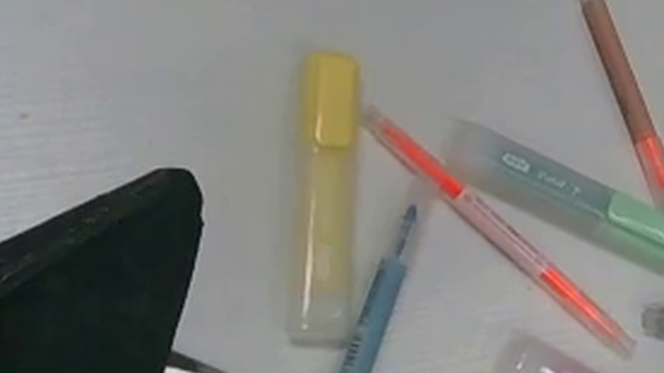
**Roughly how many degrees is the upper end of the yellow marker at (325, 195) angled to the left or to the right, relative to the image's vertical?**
3° right

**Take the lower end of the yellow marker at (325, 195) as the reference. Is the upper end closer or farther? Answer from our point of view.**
Farther

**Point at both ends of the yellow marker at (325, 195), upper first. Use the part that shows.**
(332, 52) and (319, 343)

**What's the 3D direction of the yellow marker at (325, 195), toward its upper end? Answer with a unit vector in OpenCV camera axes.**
x=0.03, y=-0.97, z=0.24

